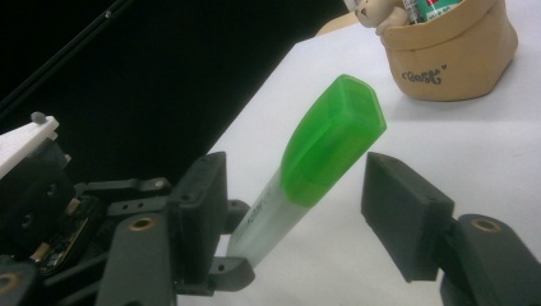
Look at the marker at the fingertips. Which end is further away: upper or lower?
Lower.
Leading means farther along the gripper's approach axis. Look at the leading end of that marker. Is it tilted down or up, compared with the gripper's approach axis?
Down.
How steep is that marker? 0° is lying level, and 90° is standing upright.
29 deg.
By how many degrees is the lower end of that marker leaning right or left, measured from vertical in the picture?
38 deg left.
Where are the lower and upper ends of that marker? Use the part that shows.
(x=235, y=262) and (x=372, y=88)
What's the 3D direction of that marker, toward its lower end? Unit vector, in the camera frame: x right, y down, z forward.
x=-0.37, y=0.63, z=0.69
